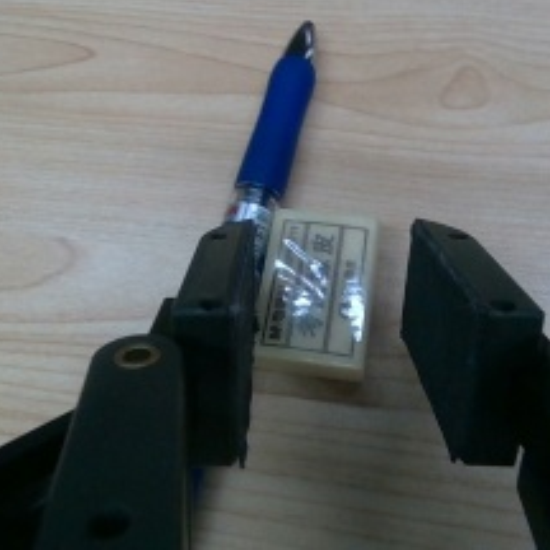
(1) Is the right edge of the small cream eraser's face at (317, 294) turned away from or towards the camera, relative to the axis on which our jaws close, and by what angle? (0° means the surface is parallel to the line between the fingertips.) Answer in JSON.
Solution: {"direction": "towards", "degrees": 6}
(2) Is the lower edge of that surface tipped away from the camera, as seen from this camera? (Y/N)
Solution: N
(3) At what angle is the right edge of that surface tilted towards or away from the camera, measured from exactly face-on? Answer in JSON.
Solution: {"direction": "towards", "degrees": 2}
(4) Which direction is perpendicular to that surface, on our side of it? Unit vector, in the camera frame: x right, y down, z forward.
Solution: x=-0.10, y=-0.38, z=-0.92
